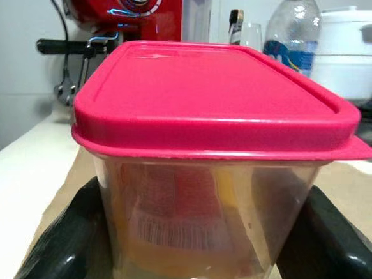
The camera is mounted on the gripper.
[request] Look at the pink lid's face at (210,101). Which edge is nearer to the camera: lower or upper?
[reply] lower
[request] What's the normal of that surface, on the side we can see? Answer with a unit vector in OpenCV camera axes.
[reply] (0.06, -0.88, -0.47)
